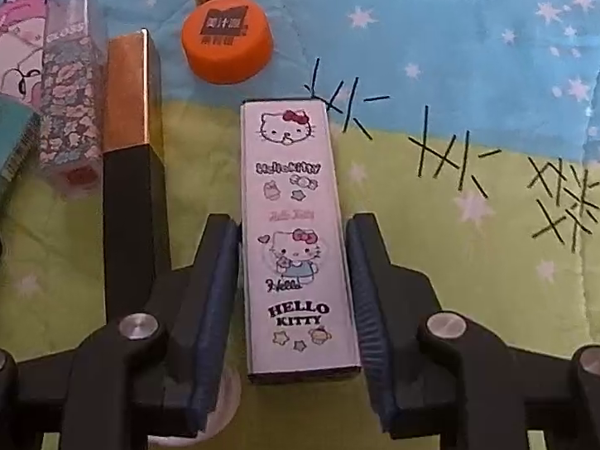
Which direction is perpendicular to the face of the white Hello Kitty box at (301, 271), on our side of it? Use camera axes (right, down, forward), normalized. x=0.03, y=-0.36, z=-0.93
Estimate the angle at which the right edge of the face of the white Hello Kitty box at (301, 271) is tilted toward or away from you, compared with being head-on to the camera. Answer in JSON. {"direction": "away", "degrees": 2}
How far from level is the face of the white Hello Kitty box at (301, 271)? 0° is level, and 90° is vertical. 7 deg
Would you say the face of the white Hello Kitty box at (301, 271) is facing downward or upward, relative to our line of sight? Up
